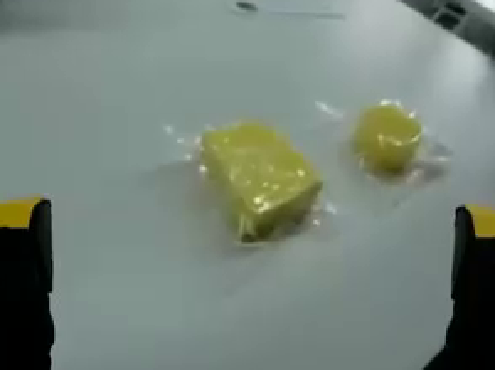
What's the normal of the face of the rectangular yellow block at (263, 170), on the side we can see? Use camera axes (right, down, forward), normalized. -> x=0.26, y=-0.60, z=-0.76
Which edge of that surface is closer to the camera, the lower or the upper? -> The lower edge
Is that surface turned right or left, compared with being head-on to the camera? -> Right
